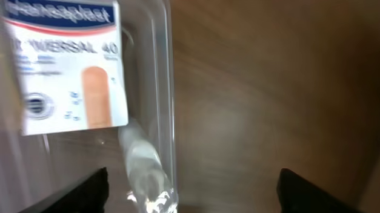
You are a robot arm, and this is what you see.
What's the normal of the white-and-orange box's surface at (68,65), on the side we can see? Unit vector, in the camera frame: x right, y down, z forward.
(0.45, 0.16, -0.88)
